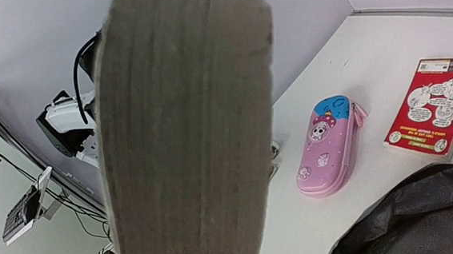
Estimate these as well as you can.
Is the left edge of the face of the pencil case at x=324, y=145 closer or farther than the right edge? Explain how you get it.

Normal (right, down, forward): x=-0.65, y=-0.59, z=-0.48
Result: Farther.

